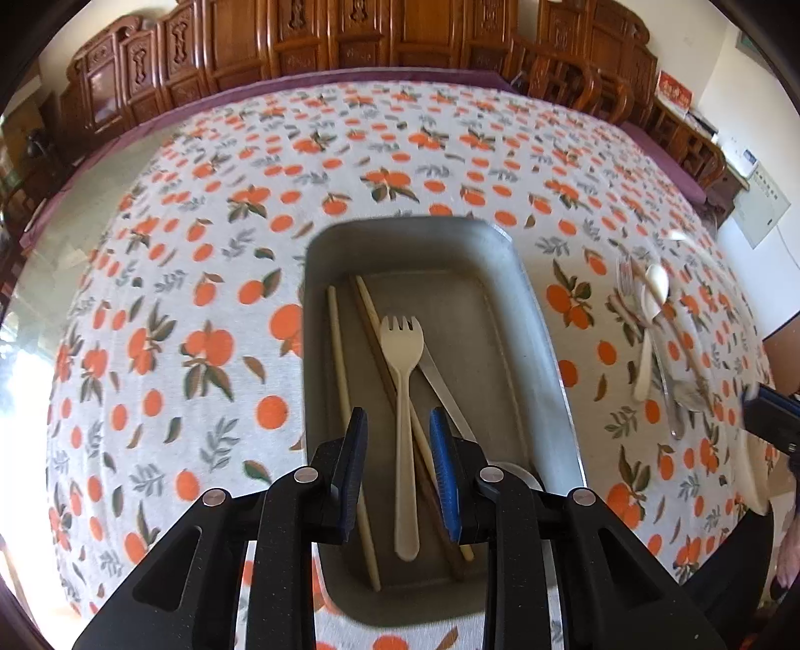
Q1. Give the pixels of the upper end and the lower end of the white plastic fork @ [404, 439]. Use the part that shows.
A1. [400, 316] and [407, 561]

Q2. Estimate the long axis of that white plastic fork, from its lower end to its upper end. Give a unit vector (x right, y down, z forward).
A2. (-0.03, -0.96, 0.29)

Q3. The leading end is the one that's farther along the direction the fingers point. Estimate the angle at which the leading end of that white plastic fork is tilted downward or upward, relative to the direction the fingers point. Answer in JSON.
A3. {"direction": "up", "degrees": 60}

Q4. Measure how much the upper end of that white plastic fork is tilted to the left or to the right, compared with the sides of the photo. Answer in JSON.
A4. {"direction": "left", "degrees": 2}

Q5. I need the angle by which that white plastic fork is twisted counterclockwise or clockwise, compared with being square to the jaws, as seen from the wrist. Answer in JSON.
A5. {"direction": "CCW", "degrees": 2}

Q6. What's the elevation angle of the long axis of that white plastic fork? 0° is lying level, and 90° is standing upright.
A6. 11 degrees

